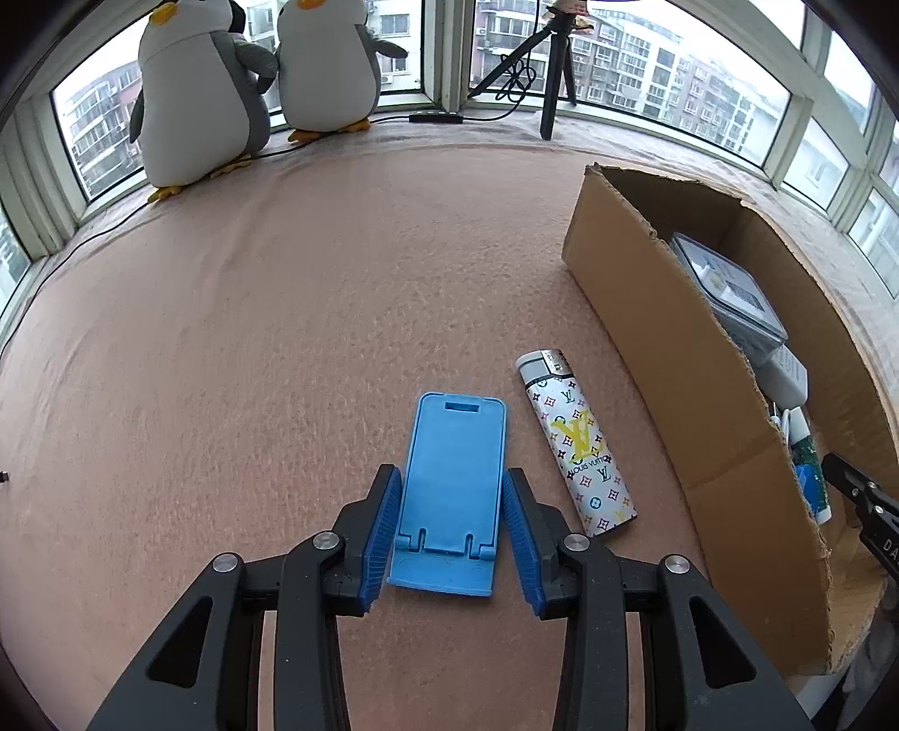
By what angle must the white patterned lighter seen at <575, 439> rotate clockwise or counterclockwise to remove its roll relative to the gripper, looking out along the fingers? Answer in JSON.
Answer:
{"turn": "clockwise", "degrees": 24}
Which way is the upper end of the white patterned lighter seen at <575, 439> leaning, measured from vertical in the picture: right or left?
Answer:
Left.
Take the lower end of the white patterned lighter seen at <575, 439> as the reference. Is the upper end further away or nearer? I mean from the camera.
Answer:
Further away.
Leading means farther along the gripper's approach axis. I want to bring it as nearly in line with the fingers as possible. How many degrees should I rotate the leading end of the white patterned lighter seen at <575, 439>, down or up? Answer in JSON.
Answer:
{"turn": "down", "degrees": 44}
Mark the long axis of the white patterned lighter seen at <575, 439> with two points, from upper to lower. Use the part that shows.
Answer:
<531, 350> and <615, 529>
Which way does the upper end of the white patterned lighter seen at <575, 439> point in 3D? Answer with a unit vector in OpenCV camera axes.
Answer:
[-0.30, -0.80, 0.52]
